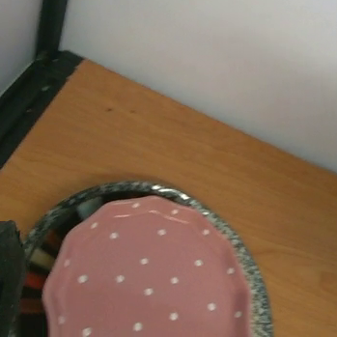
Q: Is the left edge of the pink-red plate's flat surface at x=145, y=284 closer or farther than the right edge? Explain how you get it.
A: Normal (right, down, forward): x=0.31, y=-0.53, z=-0.79
Result: closer
